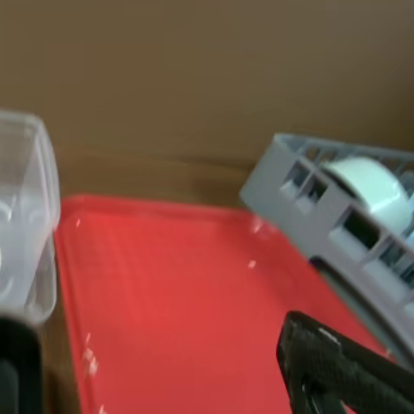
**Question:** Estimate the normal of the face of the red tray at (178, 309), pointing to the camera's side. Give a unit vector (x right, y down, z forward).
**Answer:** x=0.37, y=-0.80, z=-0.48

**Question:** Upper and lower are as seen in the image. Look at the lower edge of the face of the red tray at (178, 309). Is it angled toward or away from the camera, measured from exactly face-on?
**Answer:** Toward the camera

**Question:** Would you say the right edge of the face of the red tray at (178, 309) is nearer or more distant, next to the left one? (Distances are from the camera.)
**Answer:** More distant

